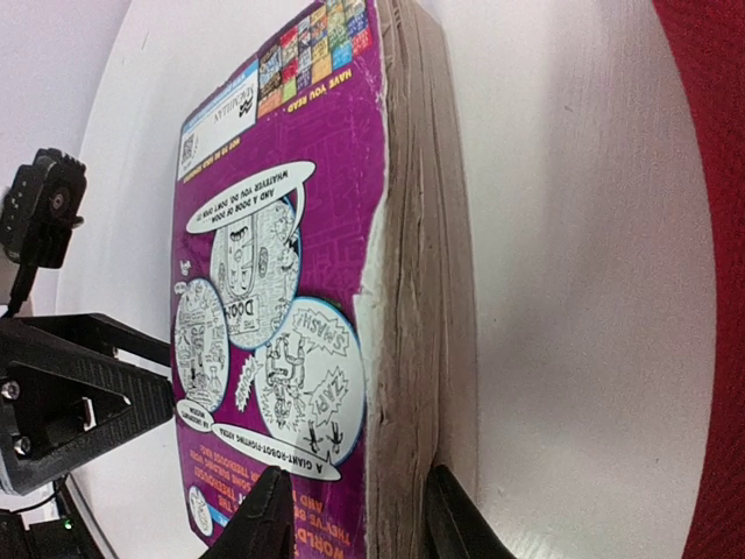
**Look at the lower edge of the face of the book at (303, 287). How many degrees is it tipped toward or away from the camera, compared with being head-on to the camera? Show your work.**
Normal (right, down, forward): x=-0.63, y=-0.07, z=-0.77
Result: 5 degrees toward.

